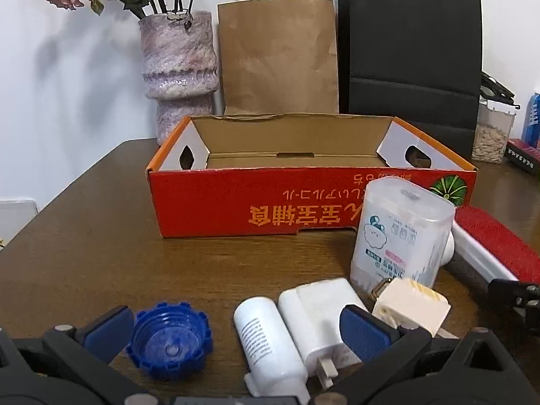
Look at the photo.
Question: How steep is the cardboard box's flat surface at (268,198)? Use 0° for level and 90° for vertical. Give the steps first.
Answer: Normal (right, down, forward): [0.07, 0.51, -0.86]
Up: [0.01, -0.88, -0.47]
Result: 87 degrees.

